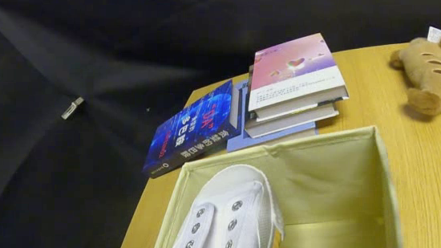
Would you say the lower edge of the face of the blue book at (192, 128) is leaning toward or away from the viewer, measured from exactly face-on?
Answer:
Toward the viewer
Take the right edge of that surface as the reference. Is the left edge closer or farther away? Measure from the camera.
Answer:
Farther away
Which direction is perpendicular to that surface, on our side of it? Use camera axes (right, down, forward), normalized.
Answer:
x=-0.68, y=-0.57, z=-0.46
